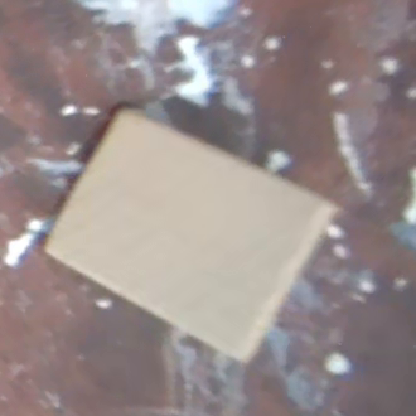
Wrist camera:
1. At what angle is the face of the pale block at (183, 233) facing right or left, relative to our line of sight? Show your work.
Normal (right, down, forward): x=0.04, y=0.02, z=-1.00
Result: 1° right
